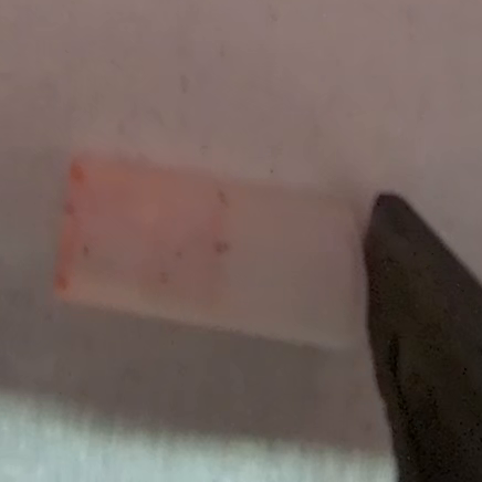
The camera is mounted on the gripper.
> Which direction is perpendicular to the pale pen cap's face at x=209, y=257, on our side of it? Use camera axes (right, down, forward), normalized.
[0.12, 0.46, -0.88]
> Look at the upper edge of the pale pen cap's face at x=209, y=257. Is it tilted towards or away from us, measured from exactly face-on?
towards
